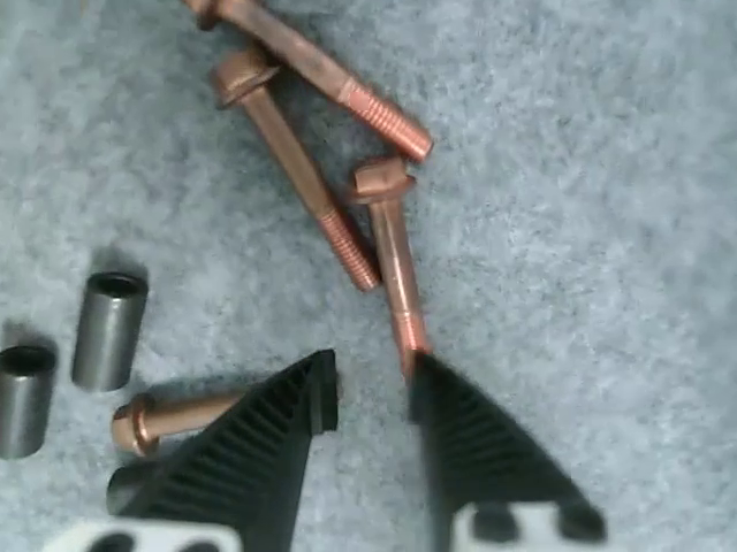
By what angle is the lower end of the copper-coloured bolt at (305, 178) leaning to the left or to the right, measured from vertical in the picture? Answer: to the right by 33 degrees
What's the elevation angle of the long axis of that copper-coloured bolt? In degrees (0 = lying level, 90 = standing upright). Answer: 4 degrees
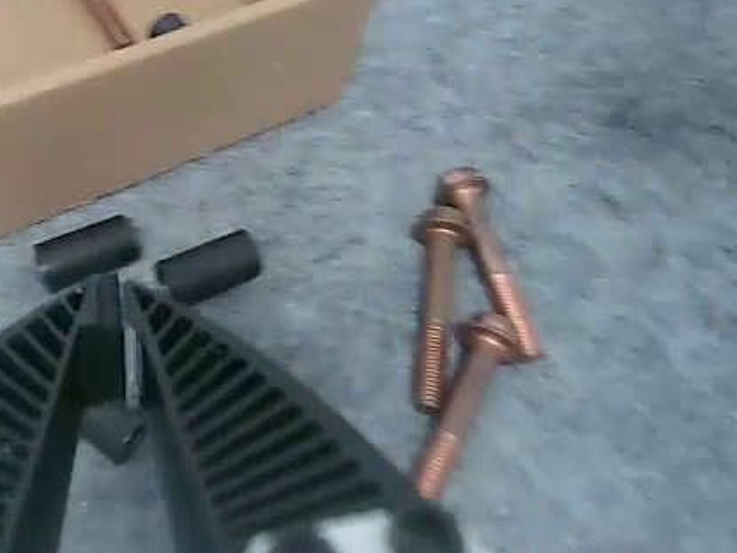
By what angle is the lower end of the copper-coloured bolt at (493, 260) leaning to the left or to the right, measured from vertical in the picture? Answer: to the right by 23 degrees
